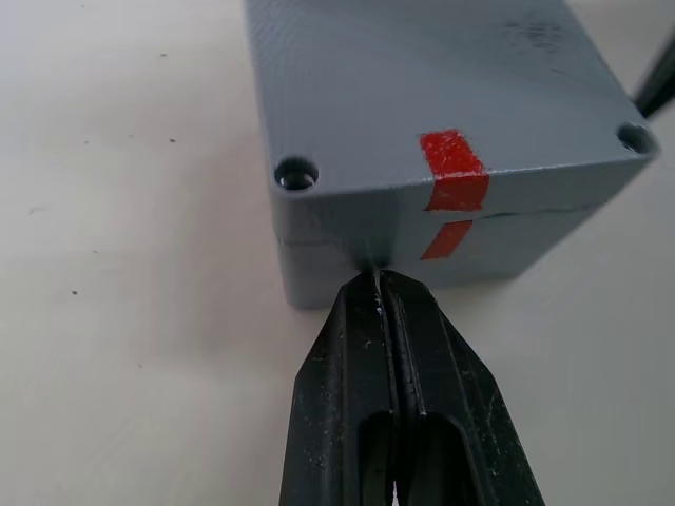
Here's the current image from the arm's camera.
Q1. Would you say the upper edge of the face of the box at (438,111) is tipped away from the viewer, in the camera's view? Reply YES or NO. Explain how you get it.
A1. Normal (right, down, forward): (0.04, -0.46, -0.89)
Result: YES

